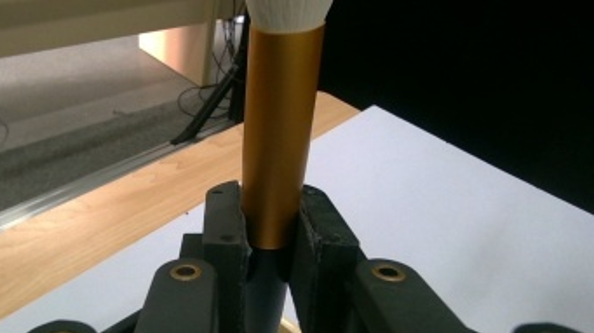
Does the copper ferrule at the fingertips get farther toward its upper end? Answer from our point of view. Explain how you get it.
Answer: Ends: upper 287,23; lower 265,248
Axis, lower to upper (right, down, forward): (0.11, -0.94, -0.33)
Result: No
